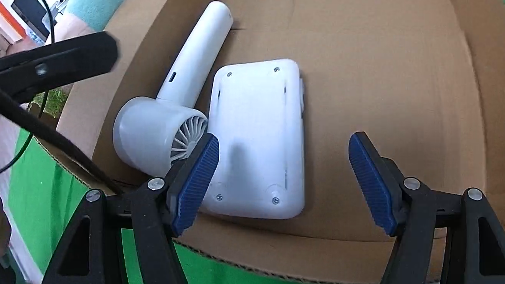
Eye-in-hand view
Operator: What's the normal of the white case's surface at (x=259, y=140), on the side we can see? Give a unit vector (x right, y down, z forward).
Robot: [-0.29, -0.24, -0.93]
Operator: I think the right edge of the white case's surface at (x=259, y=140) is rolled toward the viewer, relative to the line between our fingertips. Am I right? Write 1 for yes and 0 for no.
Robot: 1
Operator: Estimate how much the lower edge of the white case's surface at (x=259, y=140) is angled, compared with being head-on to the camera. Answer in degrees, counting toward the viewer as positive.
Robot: 15
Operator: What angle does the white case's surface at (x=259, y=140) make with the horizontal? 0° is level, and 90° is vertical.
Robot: 3 degrees.
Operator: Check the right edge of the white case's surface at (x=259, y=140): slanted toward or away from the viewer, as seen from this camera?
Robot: Toward.
